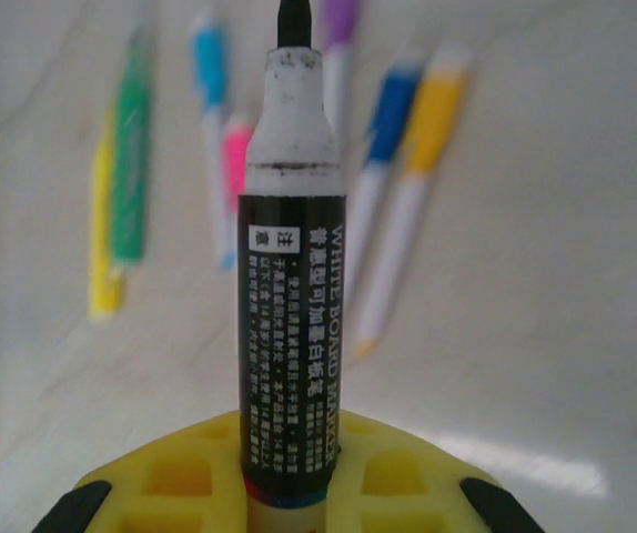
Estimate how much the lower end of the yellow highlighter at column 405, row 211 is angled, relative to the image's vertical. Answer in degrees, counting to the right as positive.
-17
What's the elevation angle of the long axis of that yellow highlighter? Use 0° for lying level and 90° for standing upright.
2°.
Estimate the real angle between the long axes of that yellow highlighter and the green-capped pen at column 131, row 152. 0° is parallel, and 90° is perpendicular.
10°.
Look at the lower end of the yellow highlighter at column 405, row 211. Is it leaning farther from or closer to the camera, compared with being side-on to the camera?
Farther from the camera.
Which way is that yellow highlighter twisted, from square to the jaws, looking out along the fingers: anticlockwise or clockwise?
Clockwise.
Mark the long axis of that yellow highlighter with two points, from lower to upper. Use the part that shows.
column 361, row 356 and column 454, row 45
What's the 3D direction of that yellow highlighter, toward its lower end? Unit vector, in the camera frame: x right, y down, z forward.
[-0.23, 0.93, 0.29]
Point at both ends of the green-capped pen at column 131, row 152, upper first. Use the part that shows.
column 139, row 24 and column 125, row 267
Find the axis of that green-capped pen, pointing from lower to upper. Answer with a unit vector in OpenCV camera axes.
[0.13, -0.98, -0.16]
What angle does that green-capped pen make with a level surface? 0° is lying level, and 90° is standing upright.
2°.
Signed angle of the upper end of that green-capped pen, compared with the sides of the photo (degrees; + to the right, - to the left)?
3
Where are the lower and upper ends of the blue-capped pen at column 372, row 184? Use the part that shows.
column 341, row 303 and column 408, row 49
